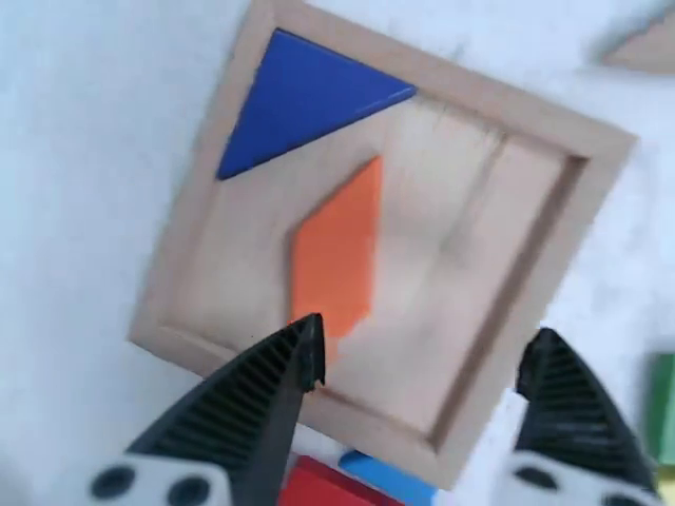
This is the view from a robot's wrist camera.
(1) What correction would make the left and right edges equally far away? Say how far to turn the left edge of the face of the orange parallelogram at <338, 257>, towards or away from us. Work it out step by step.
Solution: Normal (right, down, forward): (-0.16, 0.14, -0.98)
Result: Turn it 9 deg towards us
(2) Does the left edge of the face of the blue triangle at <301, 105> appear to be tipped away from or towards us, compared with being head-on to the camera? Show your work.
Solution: Normal (right, down, forward): (-0.19, 0.15, -0.97)
Result: Away from us
